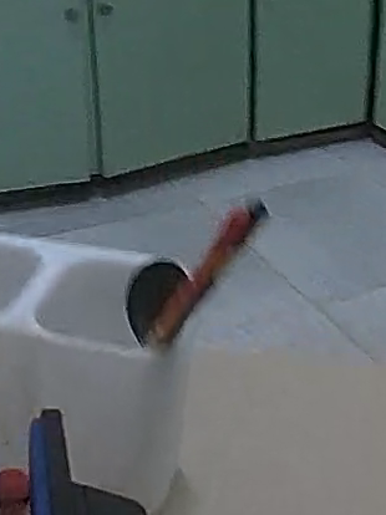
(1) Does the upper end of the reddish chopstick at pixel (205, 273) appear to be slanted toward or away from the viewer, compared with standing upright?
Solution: toward the viewer
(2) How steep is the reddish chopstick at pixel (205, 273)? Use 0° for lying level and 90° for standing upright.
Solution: 58 degrees
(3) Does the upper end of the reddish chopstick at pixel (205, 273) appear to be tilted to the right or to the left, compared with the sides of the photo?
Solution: to the right
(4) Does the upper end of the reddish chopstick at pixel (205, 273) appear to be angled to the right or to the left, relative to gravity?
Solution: to the right
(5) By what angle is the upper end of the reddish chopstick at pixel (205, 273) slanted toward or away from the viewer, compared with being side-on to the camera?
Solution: 50 degrees toward the viewer
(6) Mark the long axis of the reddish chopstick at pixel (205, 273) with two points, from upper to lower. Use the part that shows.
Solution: (258, 200) and (151, 346)
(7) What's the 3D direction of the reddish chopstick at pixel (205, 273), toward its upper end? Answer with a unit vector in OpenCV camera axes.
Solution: x=0.37, y=-0.54, z=-0.76
